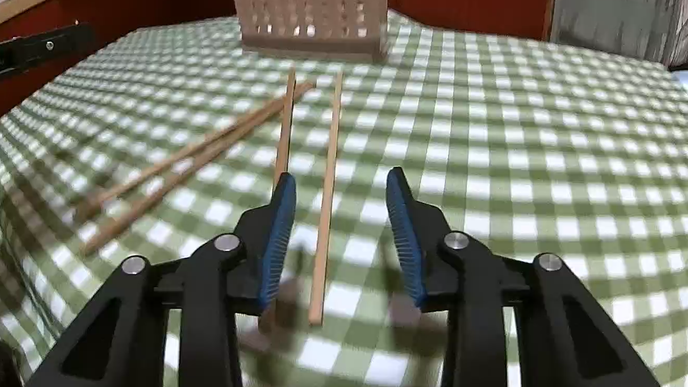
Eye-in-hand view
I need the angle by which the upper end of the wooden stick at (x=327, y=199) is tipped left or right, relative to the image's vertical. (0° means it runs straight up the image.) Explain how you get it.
Ends: upper (x=340, y=72); lower (x=314, y=325)
Result: right by 6°
